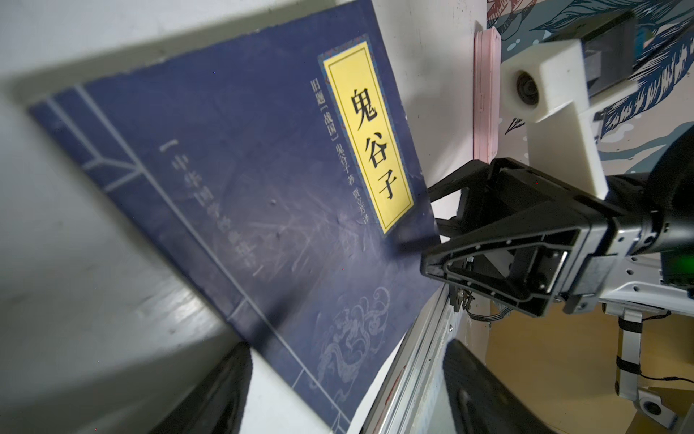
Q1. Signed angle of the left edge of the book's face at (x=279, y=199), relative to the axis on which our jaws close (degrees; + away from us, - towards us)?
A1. -46

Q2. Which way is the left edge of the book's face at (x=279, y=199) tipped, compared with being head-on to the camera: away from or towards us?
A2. towards

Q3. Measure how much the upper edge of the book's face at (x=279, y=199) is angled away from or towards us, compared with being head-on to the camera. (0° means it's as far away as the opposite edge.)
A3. towards by 6 deg

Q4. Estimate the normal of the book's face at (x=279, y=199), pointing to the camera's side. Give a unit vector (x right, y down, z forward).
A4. x=0.73, y=0.14, z=-0.67

